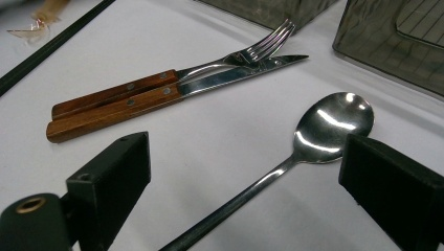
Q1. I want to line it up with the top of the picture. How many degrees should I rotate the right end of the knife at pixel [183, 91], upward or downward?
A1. turn it down by 17°

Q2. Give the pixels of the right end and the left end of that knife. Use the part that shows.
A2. [306, 52] and [45, 134]

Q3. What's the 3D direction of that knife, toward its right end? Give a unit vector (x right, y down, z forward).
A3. x=0.93, y=-0.33, z=0.16

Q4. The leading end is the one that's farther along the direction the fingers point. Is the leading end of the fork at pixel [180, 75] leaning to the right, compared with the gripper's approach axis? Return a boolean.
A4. true

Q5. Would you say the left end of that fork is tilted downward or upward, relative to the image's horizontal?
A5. down

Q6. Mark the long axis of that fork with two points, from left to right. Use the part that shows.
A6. [49, 114] and [298, 41]

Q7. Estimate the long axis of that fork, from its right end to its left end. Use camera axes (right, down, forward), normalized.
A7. x=-0.93, y=0.32, z=-0.18

